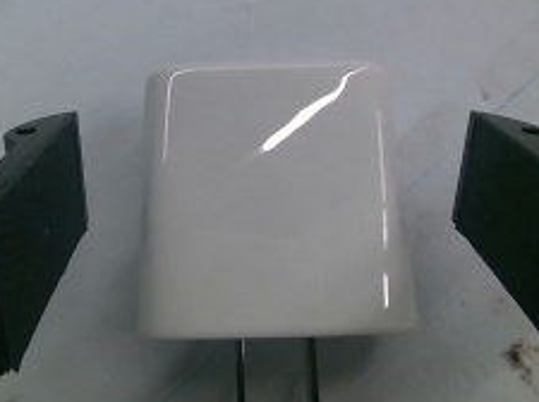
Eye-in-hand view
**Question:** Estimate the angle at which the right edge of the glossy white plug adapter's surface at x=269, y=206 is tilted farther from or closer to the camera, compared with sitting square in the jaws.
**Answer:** 0 degrees

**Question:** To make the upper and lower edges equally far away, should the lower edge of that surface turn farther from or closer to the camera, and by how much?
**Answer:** Turn it 11 degrees farther from the camera

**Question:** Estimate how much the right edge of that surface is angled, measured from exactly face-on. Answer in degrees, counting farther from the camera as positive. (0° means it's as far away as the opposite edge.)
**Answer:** 5

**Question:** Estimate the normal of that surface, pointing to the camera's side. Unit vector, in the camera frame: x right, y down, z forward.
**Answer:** [0.09, -0.20, -0.98]

